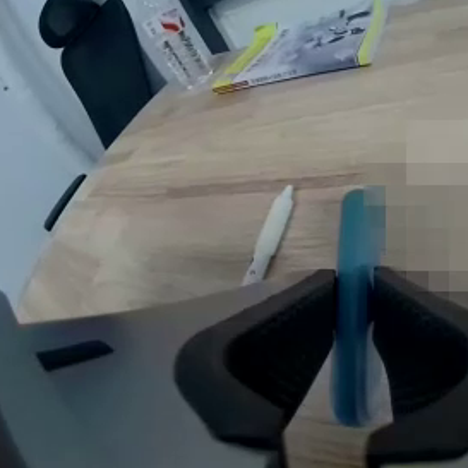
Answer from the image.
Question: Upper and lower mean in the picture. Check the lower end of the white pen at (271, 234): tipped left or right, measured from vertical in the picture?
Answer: left

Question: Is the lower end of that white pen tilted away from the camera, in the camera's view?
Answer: no

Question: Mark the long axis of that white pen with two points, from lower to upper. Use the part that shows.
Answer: (251, 287) and (291, 185)

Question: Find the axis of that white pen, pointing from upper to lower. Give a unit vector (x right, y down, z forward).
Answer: (-0.41, 0.87, -0.26)

